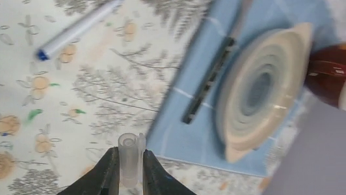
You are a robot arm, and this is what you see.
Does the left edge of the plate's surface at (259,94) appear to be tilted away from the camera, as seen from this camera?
No

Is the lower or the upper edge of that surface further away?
The lower edge

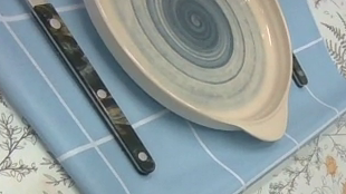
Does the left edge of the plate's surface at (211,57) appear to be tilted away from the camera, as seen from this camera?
No

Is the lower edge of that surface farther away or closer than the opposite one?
Closer

